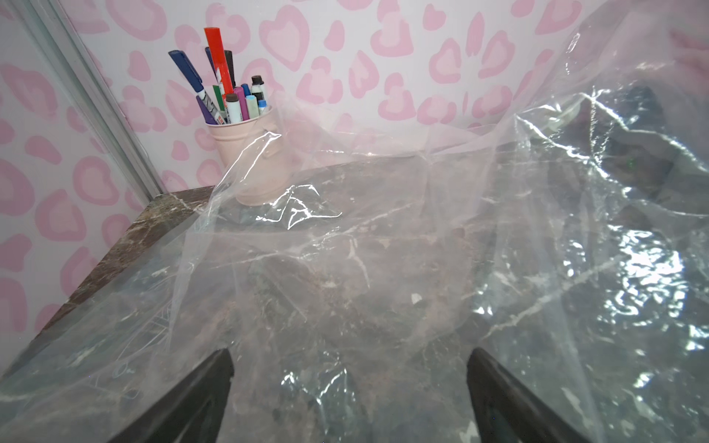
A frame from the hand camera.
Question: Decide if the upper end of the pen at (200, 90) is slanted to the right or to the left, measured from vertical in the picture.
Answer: Left.

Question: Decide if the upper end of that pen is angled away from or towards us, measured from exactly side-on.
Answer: Towards.

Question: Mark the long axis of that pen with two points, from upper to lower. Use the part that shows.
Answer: (174, 49) and (222, 125)

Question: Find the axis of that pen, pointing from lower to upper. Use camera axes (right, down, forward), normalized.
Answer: [-0.19, -0.61, -0.77]

